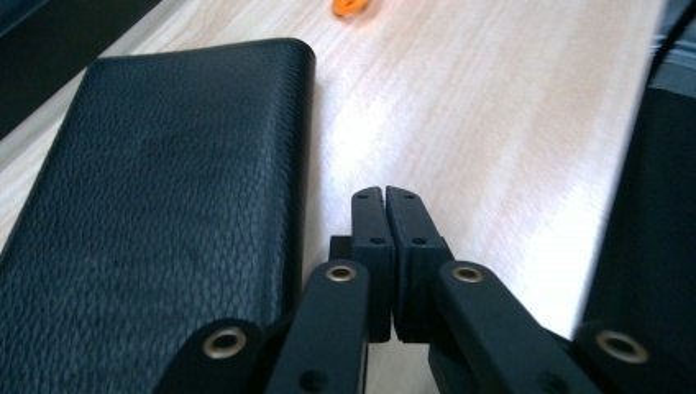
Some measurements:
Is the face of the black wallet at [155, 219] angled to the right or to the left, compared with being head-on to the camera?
to the left
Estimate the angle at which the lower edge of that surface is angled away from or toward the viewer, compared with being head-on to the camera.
27° toward the viewer
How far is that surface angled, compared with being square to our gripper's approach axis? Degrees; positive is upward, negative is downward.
45
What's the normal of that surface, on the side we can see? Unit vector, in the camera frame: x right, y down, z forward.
(-0.08, -0.44, -0.89)
